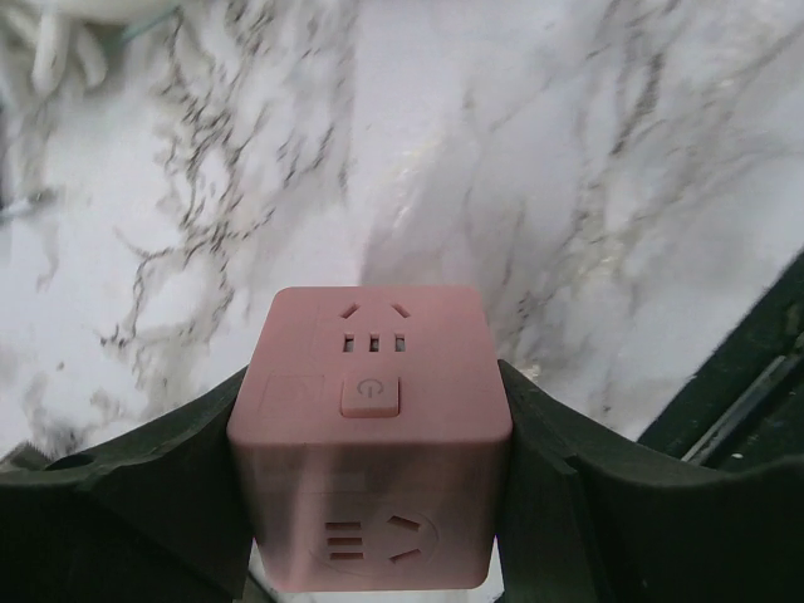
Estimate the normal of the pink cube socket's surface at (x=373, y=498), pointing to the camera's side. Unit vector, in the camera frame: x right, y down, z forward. [0.01, 0.49, -0.87]
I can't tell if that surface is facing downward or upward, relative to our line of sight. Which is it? Downward
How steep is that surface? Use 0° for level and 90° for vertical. 17 degrees
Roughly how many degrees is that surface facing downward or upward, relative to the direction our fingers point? Upward by 20 degrees
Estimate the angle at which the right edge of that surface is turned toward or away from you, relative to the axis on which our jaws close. Away from me by 1 degree
